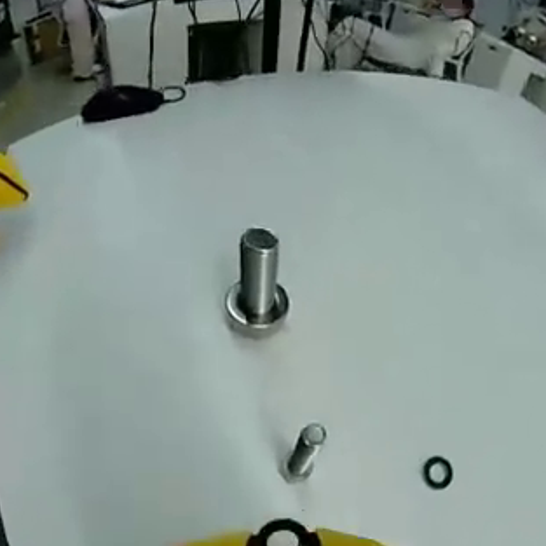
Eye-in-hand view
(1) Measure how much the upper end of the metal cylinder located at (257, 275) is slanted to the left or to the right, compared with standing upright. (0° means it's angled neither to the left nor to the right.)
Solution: 0 deg
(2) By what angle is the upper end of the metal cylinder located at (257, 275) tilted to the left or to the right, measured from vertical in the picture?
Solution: To the right by 2 deg
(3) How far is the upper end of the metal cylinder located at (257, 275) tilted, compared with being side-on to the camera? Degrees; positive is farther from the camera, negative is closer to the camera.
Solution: -47
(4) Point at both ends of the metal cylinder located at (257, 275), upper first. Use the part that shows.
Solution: (259, 229) and (255, 321)
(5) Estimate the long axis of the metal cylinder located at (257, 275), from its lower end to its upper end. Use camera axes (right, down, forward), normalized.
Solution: (0.06, -0.70, -0.72)
